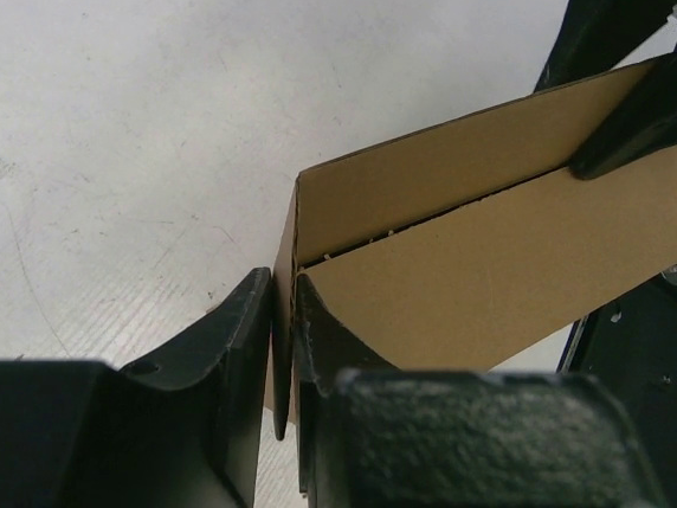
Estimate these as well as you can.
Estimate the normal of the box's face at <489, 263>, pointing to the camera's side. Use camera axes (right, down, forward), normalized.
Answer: [0.33, -0.08, -0.94]
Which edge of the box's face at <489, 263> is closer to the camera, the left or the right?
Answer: the left edge
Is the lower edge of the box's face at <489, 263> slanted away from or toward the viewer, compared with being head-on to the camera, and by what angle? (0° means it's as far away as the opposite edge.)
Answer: 5° toward the viewer
